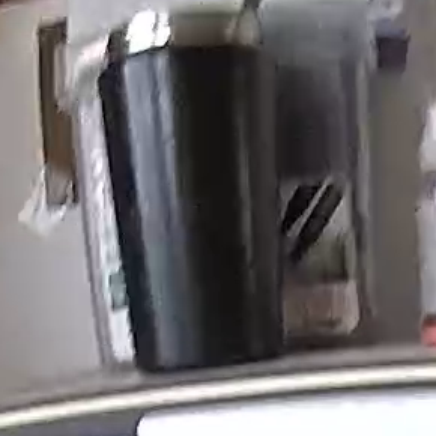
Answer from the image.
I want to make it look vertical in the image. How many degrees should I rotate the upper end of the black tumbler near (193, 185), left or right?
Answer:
Turn it 5 deg right
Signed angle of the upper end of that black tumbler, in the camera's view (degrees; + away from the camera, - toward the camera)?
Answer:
8
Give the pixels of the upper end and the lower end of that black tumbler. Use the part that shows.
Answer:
(181, 7) and (210, 366)
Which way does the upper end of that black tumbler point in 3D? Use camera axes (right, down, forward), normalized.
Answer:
[-0.10, -0.99, 0.09]
